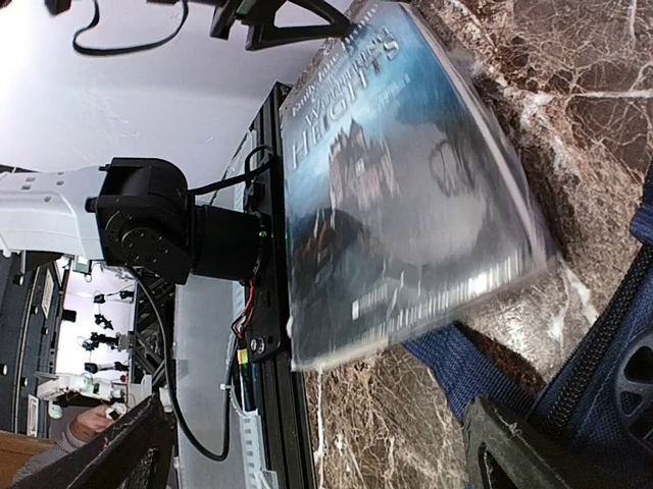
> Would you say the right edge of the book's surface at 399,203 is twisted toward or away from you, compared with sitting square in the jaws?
Toward
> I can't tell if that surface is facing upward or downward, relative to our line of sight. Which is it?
Up
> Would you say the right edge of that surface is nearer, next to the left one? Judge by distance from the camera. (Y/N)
Y
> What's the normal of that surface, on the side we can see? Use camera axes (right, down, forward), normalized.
[-0.84, -0.18, -0.51]
